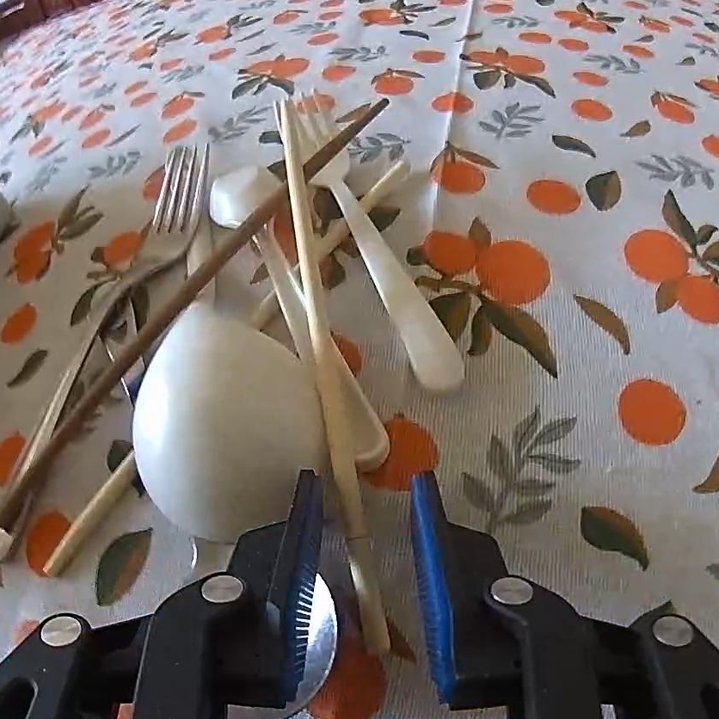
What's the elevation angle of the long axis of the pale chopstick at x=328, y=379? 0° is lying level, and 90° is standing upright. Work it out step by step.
Ends: upper x=285, y=101; lower x=379, y=655
Axis, lower to upper (right, down, forward): x=-0.18, y=-0.86, z=0.47
Up: x=-0.15, y=-0.56, z=-0.82
Result: 7 degrees
